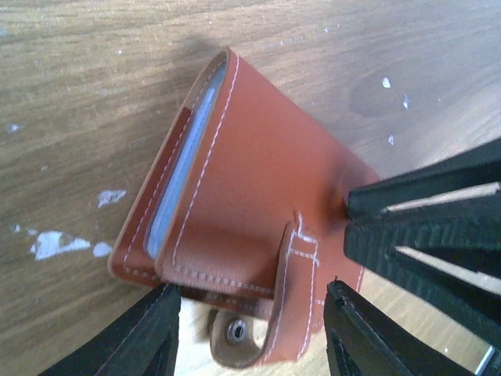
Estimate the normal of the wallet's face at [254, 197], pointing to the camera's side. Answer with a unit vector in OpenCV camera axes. [0.65, 0.01, -0.76]
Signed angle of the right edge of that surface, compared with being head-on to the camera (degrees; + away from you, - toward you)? 41
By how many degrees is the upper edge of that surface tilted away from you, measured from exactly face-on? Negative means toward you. -3
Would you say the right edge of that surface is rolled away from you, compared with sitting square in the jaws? yes
